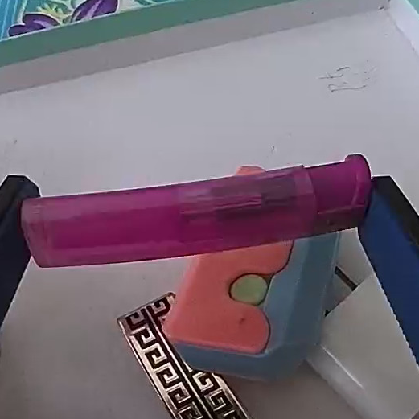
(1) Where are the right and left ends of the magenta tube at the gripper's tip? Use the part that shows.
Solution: (373, 187) and (23, 238)
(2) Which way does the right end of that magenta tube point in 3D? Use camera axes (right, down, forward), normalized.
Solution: [0.99, -0.15, 0.08]
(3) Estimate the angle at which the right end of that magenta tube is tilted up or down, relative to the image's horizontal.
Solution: Up by 8°
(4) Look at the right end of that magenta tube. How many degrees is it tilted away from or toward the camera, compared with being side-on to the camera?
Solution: Away from the camera by 4°
